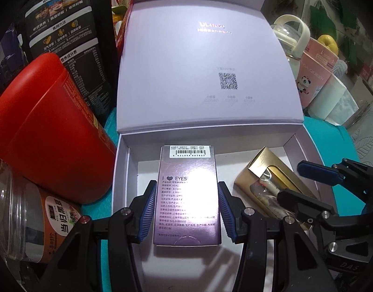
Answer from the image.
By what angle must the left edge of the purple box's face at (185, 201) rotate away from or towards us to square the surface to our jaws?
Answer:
0°
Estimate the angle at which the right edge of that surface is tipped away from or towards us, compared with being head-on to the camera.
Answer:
away by 1°
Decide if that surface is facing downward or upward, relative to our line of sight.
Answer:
up
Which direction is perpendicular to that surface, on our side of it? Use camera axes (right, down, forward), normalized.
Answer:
(0.03, -0.58, -0.81)
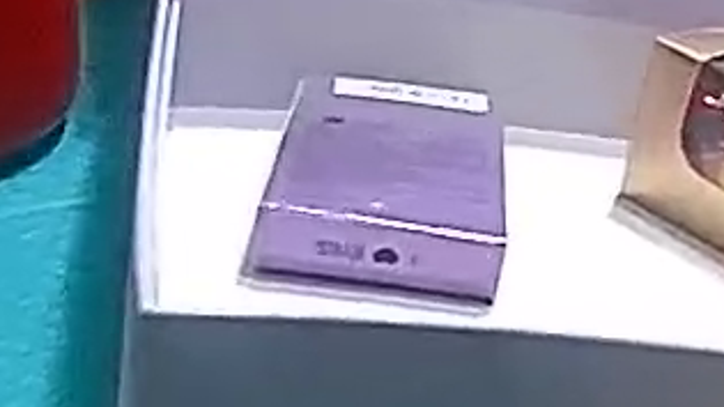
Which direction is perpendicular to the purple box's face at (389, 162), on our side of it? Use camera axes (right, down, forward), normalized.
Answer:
(0.12, -0.90, -0.42)
